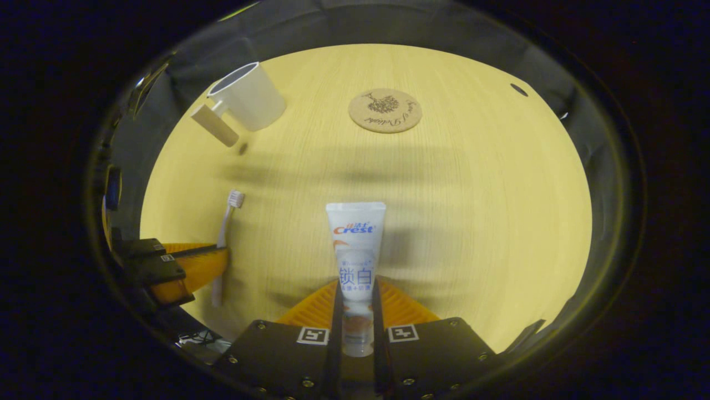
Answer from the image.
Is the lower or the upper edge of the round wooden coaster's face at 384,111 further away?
upper
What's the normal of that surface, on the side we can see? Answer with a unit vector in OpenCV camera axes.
x=-0.11, y=-0.23, z=-0.97
